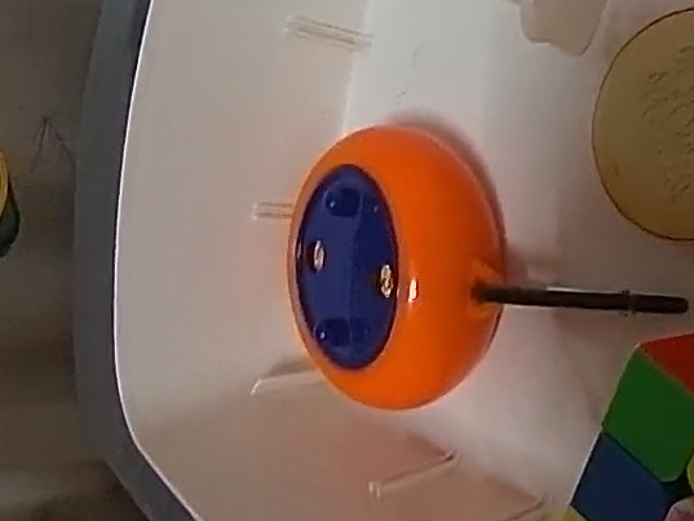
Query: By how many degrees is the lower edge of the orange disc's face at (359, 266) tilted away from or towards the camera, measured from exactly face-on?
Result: 2° away
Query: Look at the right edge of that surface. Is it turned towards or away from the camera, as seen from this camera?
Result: towards
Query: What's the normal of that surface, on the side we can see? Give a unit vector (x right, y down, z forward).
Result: (-0.81, 0.01, -0.59)
